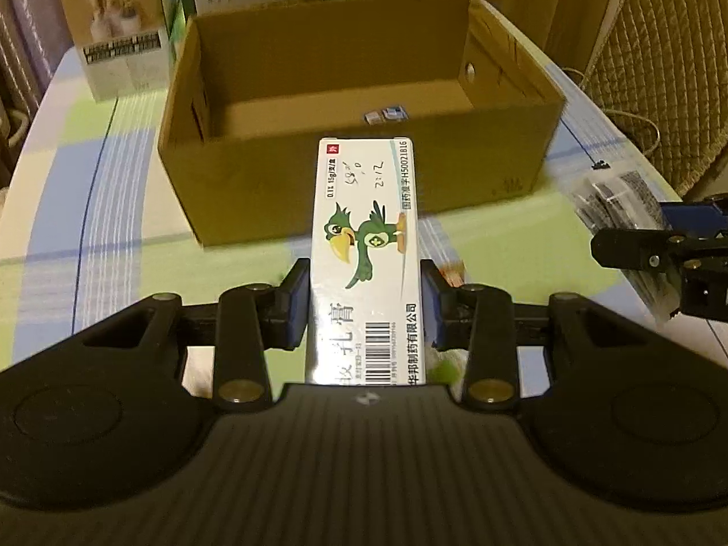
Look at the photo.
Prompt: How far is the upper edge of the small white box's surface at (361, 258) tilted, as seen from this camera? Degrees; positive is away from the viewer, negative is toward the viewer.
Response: 22

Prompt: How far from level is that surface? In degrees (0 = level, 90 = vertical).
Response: 8°

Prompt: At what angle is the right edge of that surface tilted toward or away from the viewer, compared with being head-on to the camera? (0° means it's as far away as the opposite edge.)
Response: 0°

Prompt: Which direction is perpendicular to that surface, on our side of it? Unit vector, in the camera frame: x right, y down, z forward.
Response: [0.01, -0.35, -0.94]

